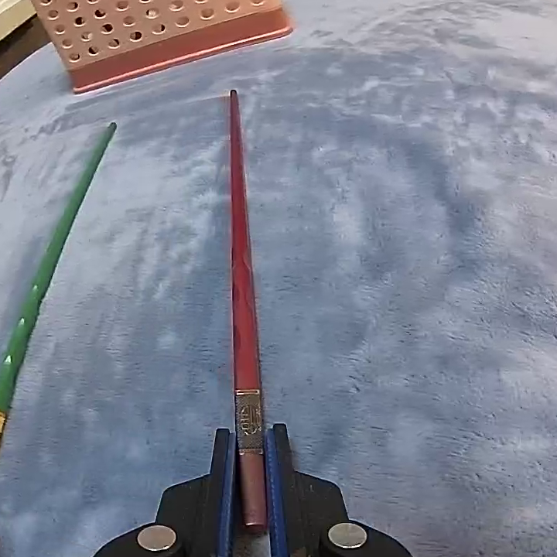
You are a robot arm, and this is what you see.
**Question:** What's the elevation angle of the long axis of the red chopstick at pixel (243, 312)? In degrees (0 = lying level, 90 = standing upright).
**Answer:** 2 degrees.

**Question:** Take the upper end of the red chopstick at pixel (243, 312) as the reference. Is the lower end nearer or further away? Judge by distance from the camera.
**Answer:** Nearer.

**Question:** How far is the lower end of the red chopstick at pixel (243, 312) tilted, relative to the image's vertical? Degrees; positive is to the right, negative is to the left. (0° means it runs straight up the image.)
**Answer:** 3

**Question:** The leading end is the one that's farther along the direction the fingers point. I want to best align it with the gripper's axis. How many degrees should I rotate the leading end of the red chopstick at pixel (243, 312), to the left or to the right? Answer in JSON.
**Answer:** {"turn": "right", "degrees": 4}

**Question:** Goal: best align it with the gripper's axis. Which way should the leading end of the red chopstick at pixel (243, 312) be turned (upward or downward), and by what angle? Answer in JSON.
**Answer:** {"turn": "down", "degrees": 36}

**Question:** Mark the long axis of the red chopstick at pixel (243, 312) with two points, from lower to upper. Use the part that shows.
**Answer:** (255, 534) and (233, 90)

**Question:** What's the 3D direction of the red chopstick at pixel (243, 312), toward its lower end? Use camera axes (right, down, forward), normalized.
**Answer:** (0.09, 0.71, -0.70)

